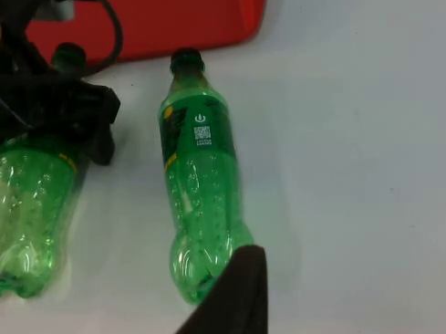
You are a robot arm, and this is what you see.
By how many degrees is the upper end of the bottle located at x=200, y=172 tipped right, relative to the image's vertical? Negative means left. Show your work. Ends: upper x=185, y=48; lower x=214, y=300
Result: -7
